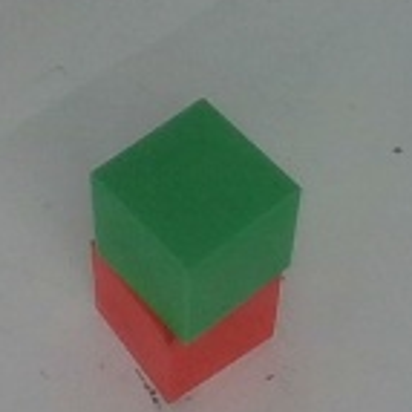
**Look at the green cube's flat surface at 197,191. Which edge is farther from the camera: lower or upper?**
The upper edge

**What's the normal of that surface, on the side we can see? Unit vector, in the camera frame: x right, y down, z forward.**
(0.00, -0.48, -0.88)

